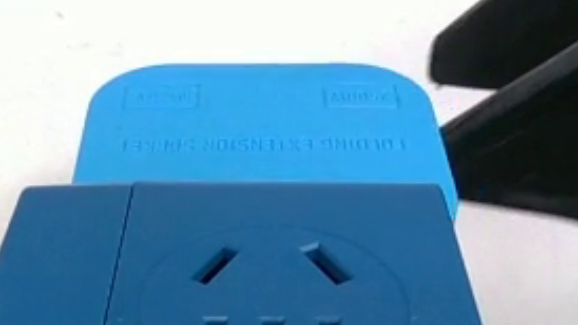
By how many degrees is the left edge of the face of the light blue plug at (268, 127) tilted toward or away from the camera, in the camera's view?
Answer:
0°
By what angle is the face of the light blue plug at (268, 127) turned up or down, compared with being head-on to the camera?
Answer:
up by 55°
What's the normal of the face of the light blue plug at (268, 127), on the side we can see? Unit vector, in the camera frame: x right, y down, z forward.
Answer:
[0.01, -0.80, -0.60]
